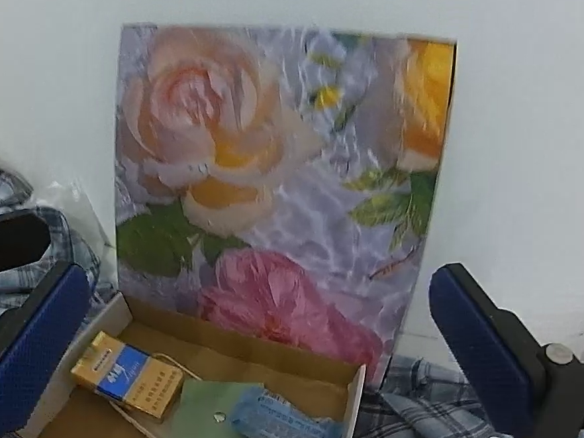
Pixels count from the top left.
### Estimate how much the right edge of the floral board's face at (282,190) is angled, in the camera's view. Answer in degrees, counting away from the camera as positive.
-24

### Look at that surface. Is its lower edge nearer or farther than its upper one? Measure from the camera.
Farther.

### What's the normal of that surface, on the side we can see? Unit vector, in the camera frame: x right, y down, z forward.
[-0.37, 0.28, -0.89]

